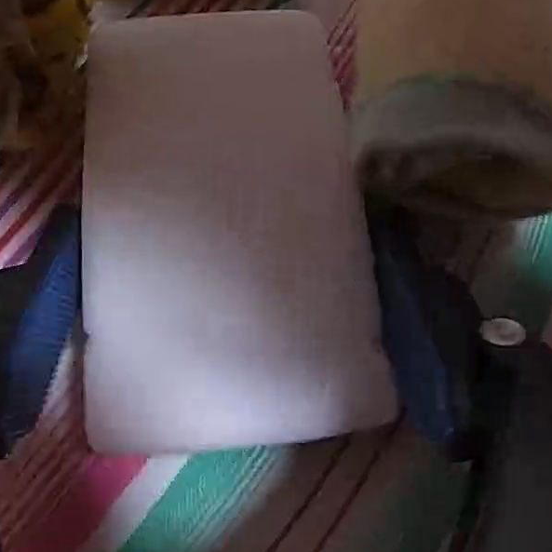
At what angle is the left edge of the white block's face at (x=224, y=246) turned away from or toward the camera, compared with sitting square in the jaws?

Away from the camera by 1°

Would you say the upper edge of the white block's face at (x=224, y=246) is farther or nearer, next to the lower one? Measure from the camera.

Farther

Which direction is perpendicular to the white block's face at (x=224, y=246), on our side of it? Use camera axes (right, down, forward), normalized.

[0.08, -0.21, -0.97]

